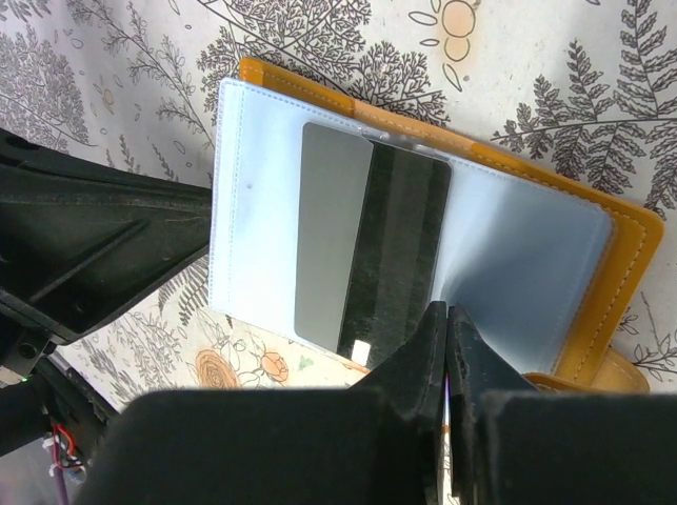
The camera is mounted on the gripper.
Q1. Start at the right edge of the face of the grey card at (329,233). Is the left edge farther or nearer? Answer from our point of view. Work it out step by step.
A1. Normal (right, down, forward): x=-0.57, y=0.31, z=-0.76
Result: farther

